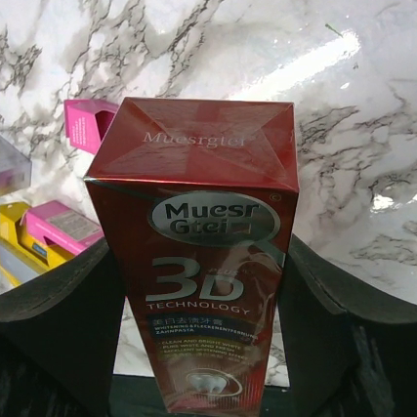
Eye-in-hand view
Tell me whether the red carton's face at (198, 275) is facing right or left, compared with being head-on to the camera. left
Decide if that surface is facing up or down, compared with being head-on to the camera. down
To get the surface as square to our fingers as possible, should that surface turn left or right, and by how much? turn it right by 5°
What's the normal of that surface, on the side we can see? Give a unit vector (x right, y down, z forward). [-0.10, 0.72, -0.69]
